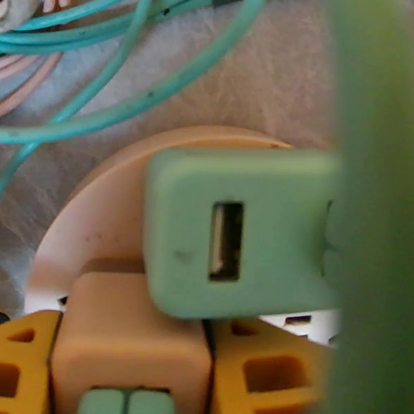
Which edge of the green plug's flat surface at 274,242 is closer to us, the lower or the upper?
upper
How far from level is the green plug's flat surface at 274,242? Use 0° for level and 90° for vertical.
5°
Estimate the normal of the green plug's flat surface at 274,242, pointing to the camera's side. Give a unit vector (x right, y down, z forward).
[0.05, 0.17, -0.98]
